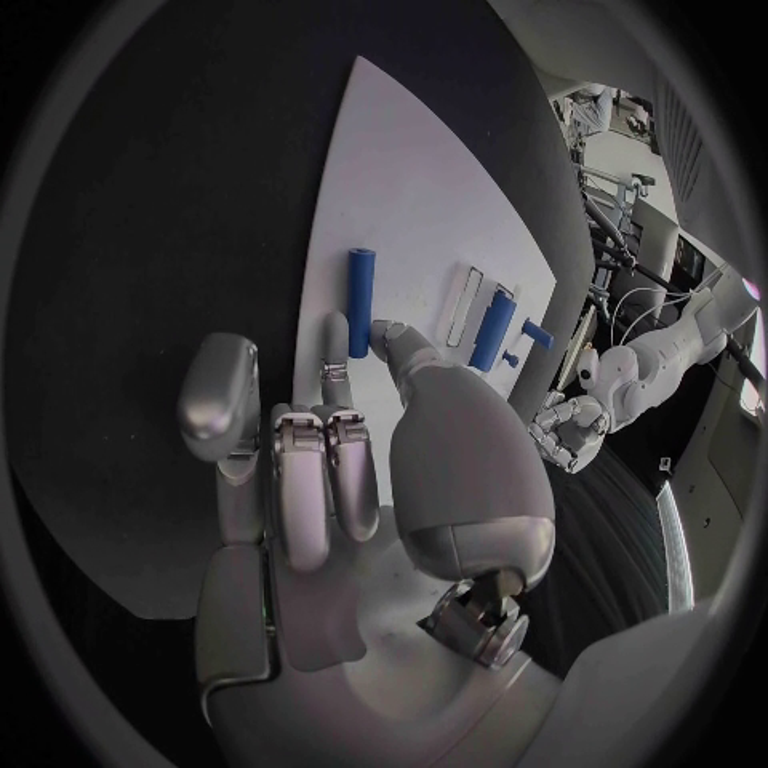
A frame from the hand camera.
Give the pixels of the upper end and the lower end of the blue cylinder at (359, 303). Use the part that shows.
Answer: (361, 248) and (358, 357)
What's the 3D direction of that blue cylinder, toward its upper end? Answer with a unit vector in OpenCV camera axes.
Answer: [0.08, -0.84, -0.54]
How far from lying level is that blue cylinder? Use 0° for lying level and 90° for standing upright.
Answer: 3 degrees.
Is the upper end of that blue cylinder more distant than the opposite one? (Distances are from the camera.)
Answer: No.
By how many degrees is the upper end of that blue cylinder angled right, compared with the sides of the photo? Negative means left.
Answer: 2
